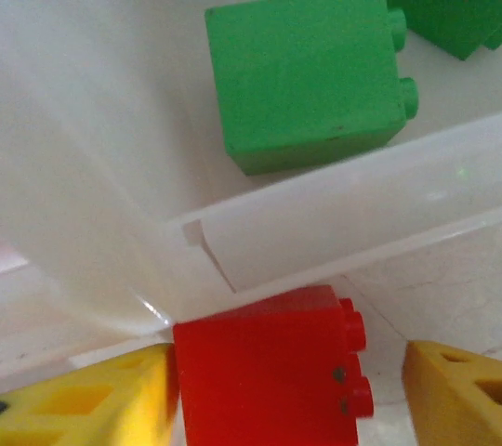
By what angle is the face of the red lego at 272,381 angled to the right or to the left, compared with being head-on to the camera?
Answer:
3 degrees to the left
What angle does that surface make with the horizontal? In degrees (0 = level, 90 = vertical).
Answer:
3 degrees
